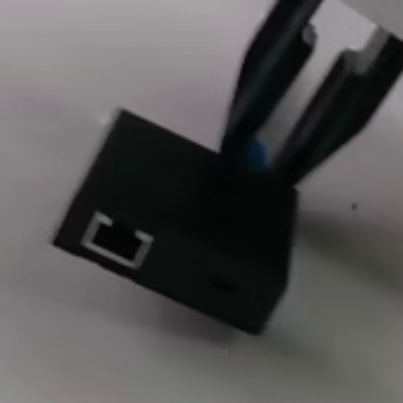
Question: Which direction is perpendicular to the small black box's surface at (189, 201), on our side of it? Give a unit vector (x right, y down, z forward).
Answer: x=0.33, y=-0.72, z=-0.61

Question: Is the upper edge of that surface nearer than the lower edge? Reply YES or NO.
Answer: NO

